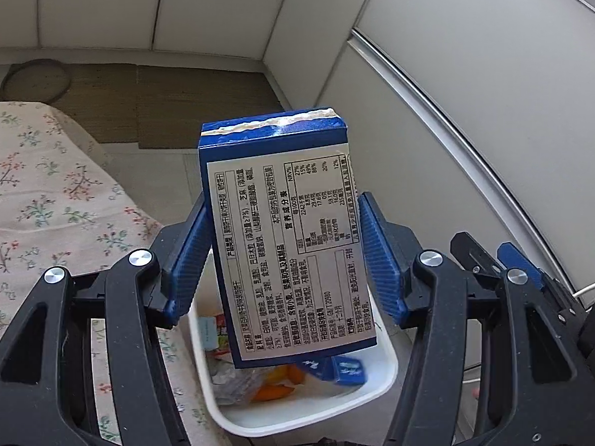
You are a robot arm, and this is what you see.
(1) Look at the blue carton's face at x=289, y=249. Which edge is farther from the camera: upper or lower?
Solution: lower
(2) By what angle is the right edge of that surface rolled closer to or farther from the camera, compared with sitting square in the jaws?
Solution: farther by 6 degrees
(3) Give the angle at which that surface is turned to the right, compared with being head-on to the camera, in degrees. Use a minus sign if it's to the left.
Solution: 7
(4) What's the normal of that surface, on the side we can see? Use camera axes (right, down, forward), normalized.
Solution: (0.14, 0.09, -0.99)
